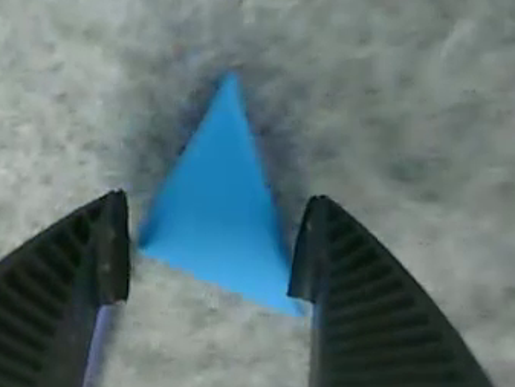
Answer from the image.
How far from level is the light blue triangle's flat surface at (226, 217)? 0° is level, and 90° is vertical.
3 deg.
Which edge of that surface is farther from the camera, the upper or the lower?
Lower.
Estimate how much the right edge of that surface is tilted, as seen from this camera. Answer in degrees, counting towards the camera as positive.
-3
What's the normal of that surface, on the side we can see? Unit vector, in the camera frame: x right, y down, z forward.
[0.08, 0.40, -0.91]
